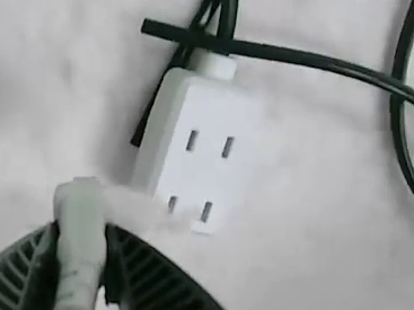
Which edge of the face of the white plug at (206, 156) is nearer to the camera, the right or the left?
The left edge.
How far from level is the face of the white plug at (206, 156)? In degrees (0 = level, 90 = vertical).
10°.
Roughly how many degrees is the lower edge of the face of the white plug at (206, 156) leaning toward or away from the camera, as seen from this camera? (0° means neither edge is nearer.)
25° away from the camera.
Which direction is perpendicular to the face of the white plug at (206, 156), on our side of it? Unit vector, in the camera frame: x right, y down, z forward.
x=0.33, y=0.40, z=-0.85
